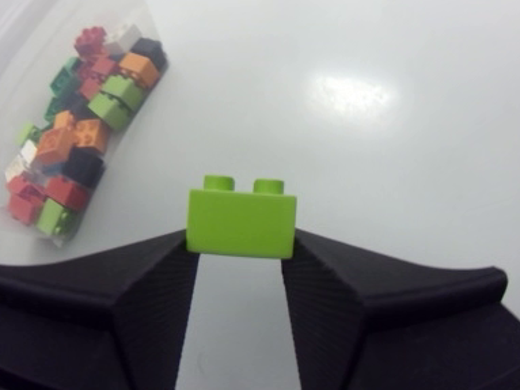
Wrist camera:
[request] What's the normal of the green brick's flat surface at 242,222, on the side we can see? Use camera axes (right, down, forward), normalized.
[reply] (0.04, 0.07, -1.00)
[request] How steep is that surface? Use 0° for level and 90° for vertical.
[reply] 24 deg
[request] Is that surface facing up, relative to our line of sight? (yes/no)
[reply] no
